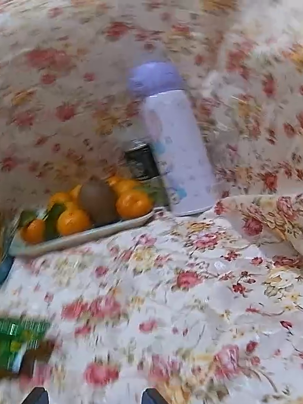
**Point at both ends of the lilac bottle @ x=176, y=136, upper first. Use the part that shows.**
x=147, y=62 and x=200, y=212

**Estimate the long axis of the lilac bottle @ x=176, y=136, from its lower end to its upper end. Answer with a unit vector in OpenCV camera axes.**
[-0.30, -0.95, -0.11]

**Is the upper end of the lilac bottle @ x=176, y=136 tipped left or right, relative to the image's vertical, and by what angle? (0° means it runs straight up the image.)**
Left by 19 degrees

